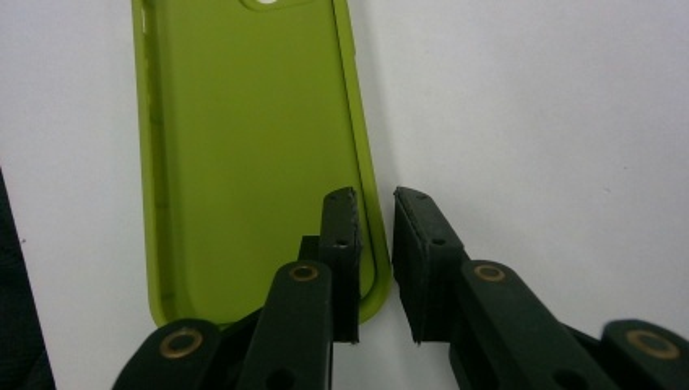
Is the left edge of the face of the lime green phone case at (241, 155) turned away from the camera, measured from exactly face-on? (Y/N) Y
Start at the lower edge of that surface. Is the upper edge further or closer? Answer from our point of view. further
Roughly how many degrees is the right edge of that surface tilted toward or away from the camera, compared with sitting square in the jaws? 6 degrees toward
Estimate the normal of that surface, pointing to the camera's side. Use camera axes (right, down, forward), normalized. (-0.09, -0.12, -0.99)
